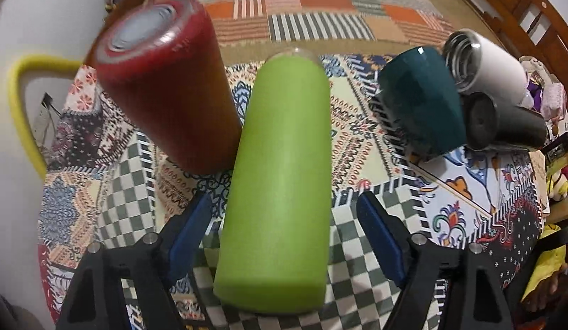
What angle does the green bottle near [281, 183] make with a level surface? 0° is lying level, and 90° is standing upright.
3°
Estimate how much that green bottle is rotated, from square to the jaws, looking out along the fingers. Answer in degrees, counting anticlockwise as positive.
-8
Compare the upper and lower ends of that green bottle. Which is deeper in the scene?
the upper end
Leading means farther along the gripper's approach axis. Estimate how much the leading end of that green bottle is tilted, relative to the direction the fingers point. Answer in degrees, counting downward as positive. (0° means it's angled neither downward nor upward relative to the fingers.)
-45
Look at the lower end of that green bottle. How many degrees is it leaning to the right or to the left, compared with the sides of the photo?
6° to the left
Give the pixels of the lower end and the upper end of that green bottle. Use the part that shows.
[267, 314] and [295, 49]
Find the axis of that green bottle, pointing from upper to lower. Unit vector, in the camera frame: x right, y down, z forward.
(-0.09, 0.92, -0.37)
